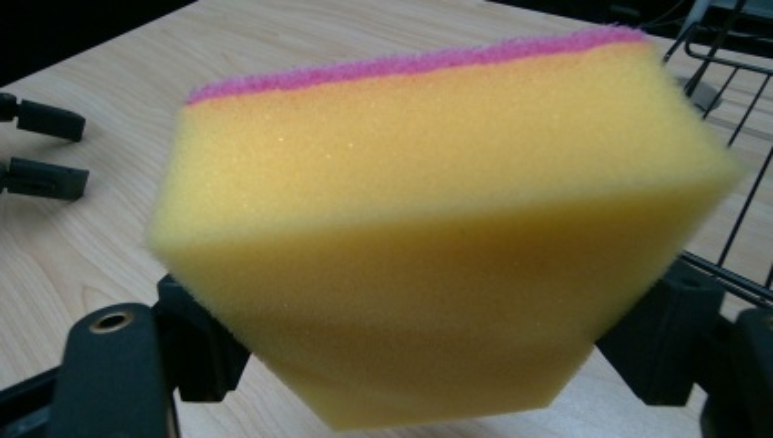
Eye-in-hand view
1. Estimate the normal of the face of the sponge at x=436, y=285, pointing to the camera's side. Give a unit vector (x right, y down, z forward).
[0.07, 0.77, -0.63]
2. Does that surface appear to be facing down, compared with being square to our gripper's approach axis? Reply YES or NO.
YES
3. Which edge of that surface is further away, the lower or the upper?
The lower edge.
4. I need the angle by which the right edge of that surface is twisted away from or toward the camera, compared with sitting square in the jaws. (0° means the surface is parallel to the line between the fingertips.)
Away from the camera by 4°.
